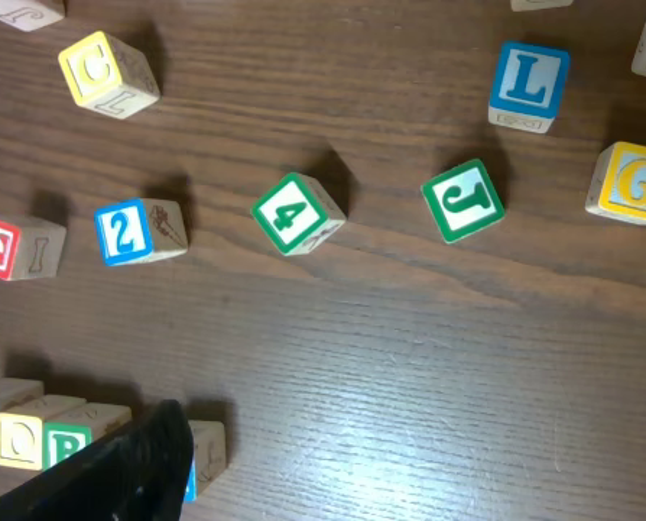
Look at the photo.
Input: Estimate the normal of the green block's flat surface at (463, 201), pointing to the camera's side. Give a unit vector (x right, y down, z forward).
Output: [-0.36, 0.05, -0.93]
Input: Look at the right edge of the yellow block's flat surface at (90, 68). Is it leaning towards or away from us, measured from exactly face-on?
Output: Towards us
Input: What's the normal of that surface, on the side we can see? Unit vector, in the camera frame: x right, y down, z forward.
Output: [-0.33, 0.08, -0.94]
